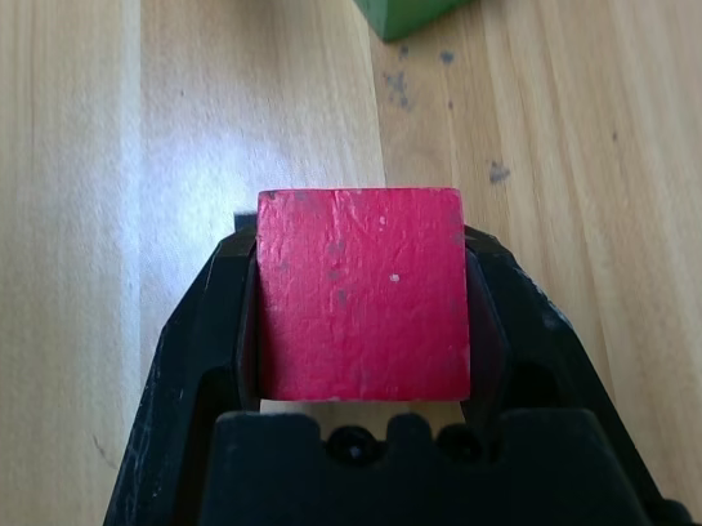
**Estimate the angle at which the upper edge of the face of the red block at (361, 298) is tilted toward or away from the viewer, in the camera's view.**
3 degrees away

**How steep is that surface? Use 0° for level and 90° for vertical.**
4 degrees

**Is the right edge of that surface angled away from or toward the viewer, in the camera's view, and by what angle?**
5 degrees away

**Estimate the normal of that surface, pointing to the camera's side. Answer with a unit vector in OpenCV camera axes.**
(0.07, -0.13, -0.99)

